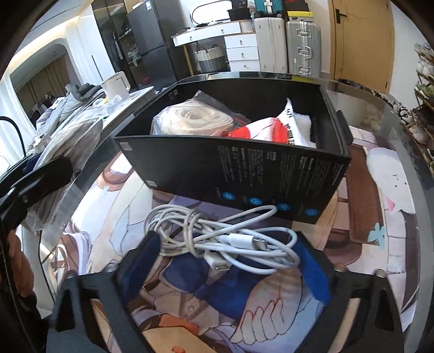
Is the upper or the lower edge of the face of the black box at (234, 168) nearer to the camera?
The upper edge
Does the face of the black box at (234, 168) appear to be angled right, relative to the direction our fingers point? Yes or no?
No
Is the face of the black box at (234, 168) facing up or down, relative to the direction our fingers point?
Down
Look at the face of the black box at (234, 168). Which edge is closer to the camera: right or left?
The right edge
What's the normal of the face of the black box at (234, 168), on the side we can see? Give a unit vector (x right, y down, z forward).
[-0.35, 0.74, -0.57]
